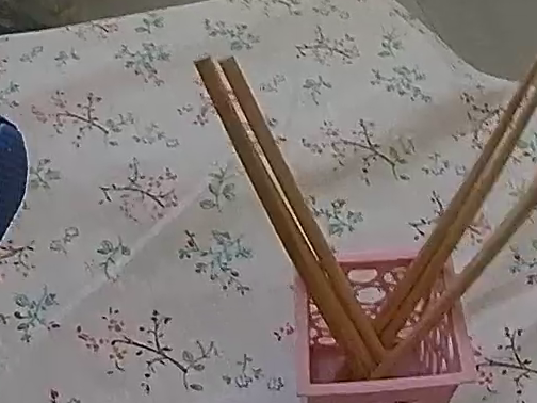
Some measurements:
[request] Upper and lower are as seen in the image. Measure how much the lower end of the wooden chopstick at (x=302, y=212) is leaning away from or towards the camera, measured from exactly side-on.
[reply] away by 21 degrees
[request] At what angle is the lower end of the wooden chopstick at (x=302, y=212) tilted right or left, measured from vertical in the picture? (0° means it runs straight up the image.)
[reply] right by 27 degrees
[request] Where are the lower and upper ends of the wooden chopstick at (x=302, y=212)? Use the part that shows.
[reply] (x=381, y=361) and (x=227, y=58)
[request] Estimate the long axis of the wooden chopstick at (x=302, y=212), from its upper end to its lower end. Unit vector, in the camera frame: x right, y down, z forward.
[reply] (0.42, 0.86, 0.30)
